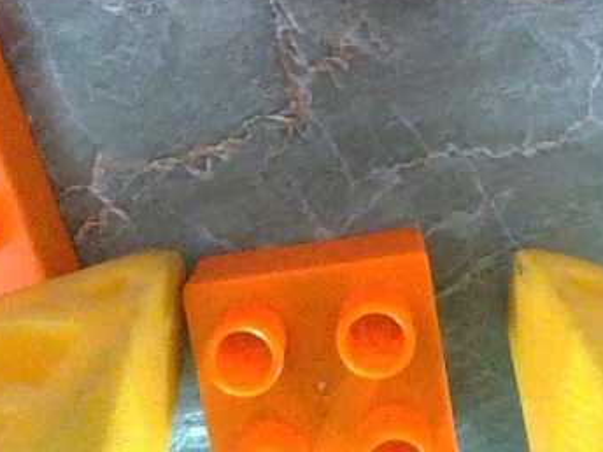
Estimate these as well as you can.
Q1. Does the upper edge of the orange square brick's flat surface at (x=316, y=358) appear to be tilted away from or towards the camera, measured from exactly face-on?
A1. Towards the camera.

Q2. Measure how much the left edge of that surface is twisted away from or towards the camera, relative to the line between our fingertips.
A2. 3 degrees away from the camera.

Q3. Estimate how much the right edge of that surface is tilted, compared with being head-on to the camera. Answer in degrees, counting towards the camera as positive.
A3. 6

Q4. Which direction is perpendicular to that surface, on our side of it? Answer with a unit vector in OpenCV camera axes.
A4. (-0.11, 0.26, -0.96)

